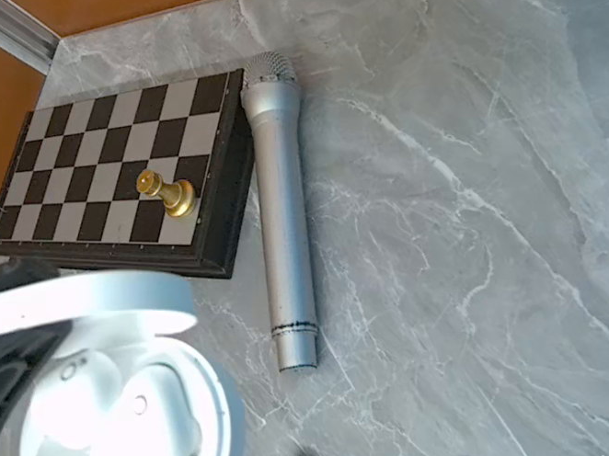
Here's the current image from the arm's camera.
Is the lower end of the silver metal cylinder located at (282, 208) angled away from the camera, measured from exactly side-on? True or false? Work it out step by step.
Ends: lower (299, 368); upper (264, 53)
Axis, upper to lower (right, down, forward): [0.12, 0.93, -0.36]
Result: False
